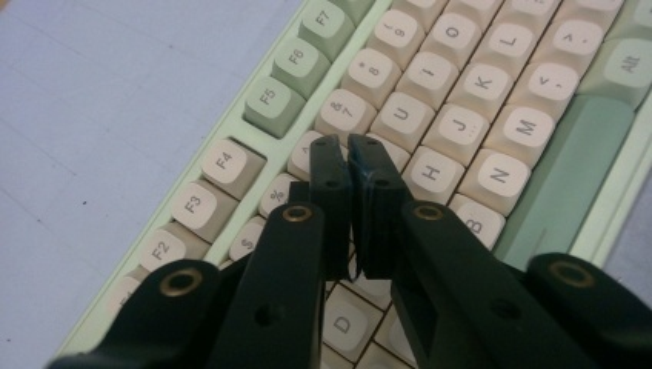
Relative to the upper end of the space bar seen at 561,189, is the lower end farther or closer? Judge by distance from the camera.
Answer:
Closer
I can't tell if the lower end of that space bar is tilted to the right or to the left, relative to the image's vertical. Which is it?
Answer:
To the left
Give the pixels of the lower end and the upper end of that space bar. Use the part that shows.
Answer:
517,267 and 611,99
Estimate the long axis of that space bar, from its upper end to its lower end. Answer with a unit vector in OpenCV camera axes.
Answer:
x=-0.55, y=0.82, z=-0.13
